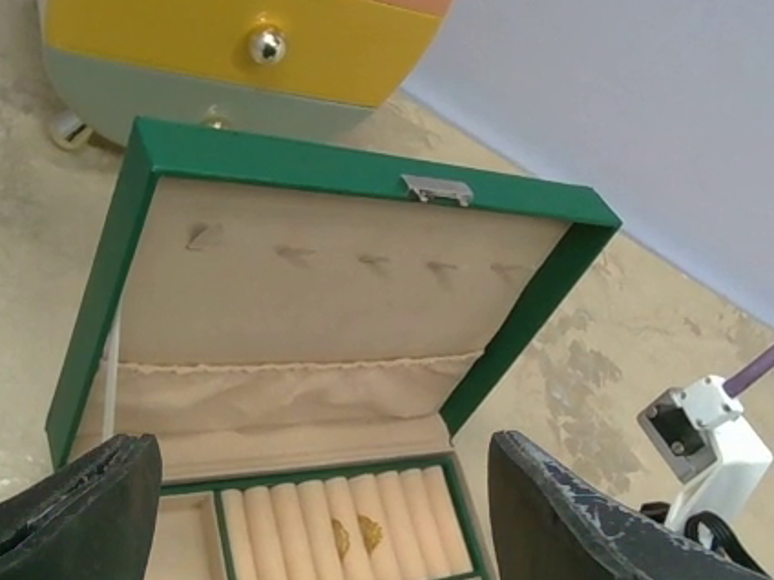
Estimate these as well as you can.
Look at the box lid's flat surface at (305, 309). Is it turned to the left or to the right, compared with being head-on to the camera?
To the right.
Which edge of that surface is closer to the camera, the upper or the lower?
The upper edge.
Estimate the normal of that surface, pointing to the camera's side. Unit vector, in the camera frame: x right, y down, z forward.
[0.42, 0.71, -0.56]
